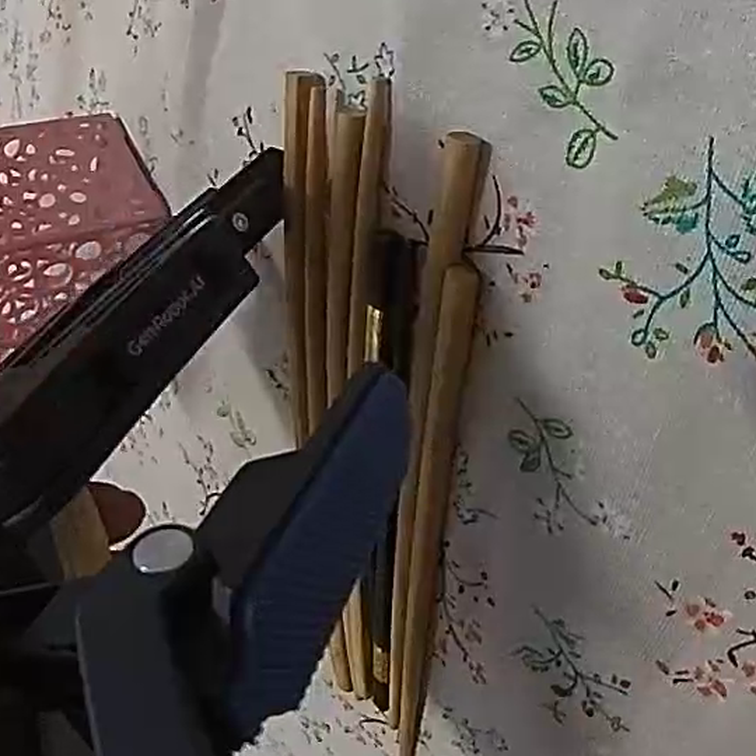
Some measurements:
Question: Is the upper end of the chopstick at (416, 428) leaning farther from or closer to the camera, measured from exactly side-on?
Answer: closer

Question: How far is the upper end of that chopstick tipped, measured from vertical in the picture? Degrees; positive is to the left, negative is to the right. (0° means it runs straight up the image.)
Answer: -6

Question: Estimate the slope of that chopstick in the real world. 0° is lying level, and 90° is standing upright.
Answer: 1°

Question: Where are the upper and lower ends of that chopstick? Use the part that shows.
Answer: (459, 130) and (394, 725)

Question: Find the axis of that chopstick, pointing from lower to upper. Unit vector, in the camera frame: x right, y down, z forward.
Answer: x=0.09, y=-0.83, z=-0.56

